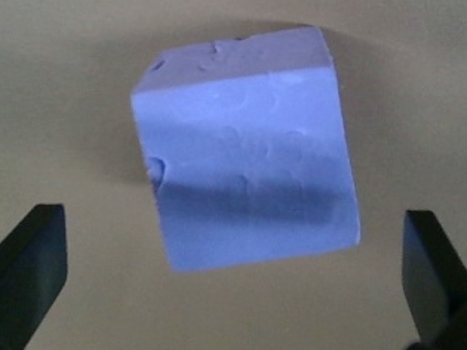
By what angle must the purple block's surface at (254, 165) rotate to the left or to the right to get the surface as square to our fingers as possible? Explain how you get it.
Normal (right, down, forward): [-0.06, 0.40, -0.91]
Fingers: [0.06, -0.34, 0.94]
Result: 0 degrees.
